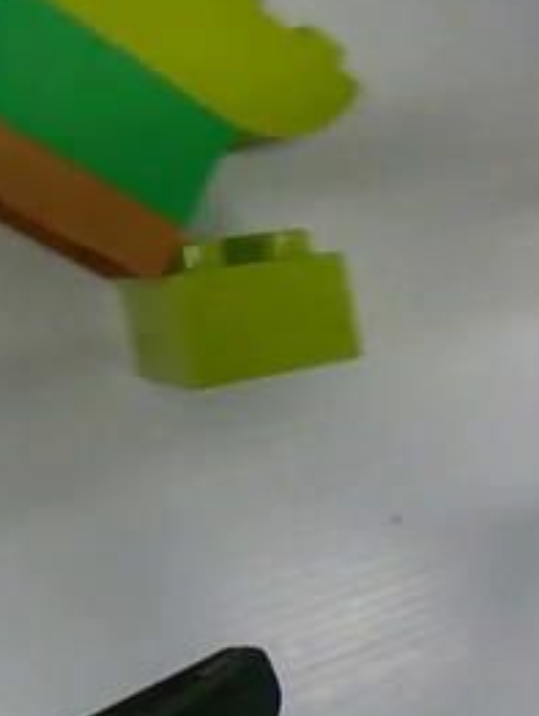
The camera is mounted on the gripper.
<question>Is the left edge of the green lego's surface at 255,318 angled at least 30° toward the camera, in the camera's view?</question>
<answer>No.</answer>
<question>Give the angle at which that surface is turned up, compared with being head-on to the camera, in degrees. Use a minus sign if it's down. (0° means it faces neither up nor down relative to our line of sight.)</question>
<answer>-1</answer>
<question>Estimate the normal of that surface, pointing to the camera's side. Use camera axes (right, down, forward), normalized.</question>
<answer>x=0.37, y=0.05, z=-0.93</answer>
